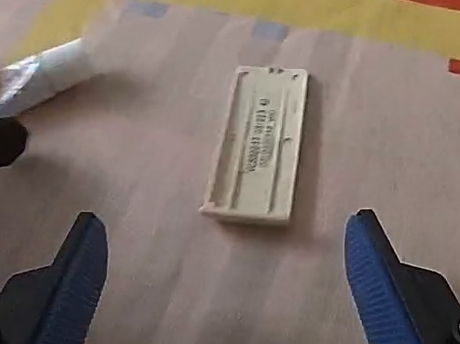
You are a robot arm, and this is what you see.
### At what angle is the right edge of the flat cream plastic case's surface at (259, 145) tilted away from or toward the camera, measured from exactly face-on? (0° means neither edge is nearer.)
7 degrees toward.

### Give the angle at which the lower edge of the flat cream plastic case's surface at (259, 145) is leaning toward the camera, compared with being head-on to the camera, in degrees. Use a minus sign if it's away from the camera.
34

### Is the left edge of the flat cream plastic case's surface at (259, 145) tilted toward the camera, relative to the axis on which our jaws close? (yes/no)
No.

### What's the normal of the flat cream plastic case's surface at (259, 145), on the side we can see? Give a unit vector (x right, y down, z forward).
x=-0.15, y=-0.51, z=-0.85

